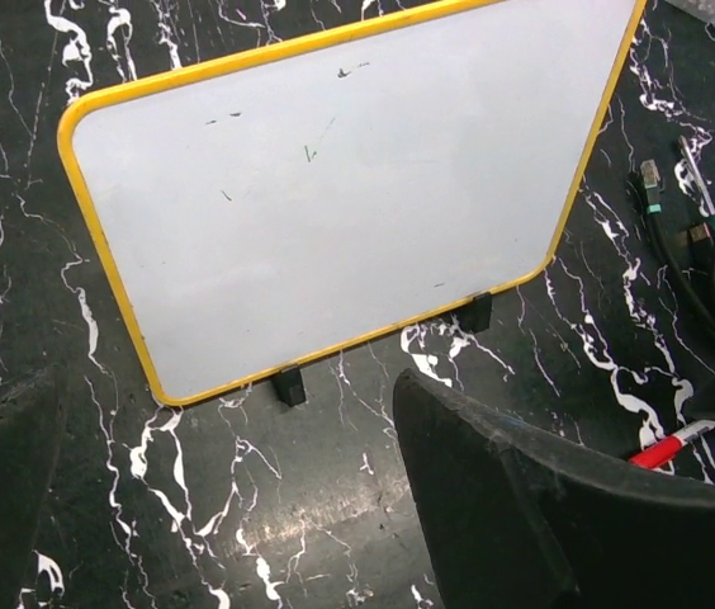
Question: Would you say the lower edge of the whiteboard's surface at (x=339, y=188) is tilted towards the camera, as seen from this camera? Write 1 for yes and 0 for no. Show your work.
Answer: Normal (right, down, forward): x=0.48, y=0.63, z=-0.61
Result: 0

